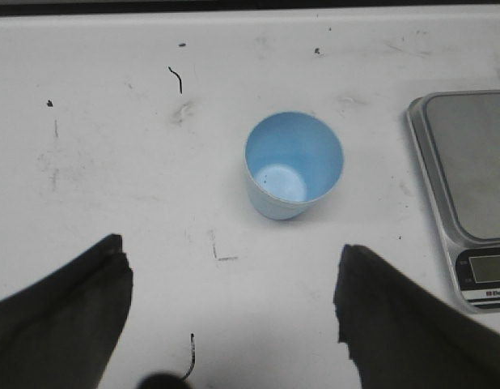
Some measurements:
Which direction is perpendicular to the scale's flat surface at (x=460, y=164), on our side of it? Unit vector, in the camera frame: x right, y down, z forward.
(0.05, -0.31, -0.95)
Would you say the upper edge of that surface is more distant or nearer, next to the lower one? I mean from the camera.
more distant
